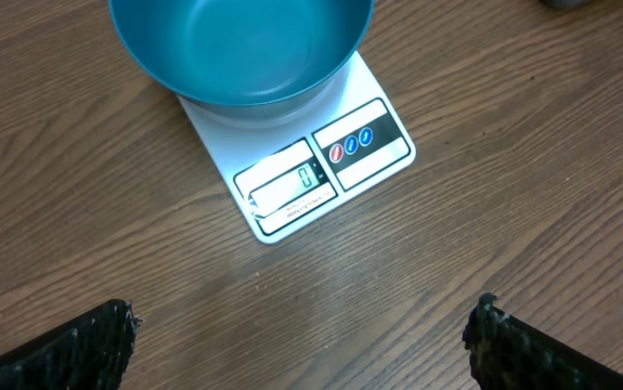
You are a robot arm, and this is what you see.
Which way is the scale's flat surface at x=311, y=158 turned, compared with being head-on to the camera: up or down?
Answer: up
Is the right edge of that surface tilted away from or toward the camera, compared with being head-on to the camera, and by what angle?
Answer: 6 degrees away
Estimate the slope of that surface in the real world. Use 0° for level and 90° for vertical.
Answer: 6 degrees
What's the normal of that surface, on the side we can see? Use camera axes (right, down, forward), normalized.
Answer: x=0.10, y=-0.08, z=-0.99
